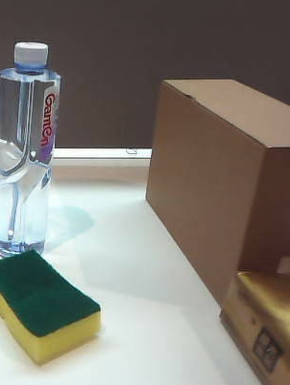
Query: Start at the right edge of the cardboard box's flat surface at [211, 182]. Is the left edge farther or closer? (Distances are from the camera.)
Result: farther
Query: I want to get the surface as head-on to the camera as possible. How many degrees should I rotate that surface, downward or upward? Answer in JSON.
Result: {"turn": "up", "degrees": 3}
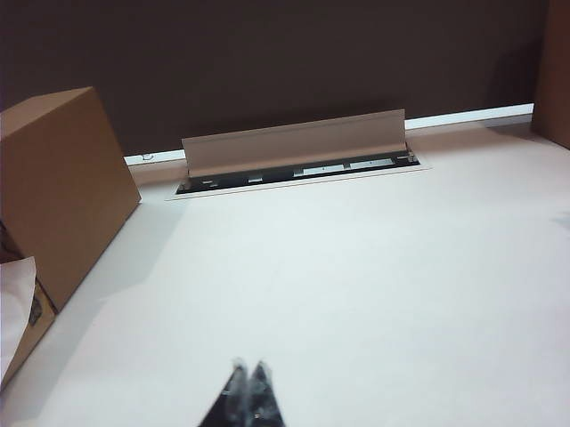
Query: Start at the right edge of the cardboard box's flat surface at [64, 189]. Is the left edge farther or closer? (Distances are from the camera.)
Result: closer
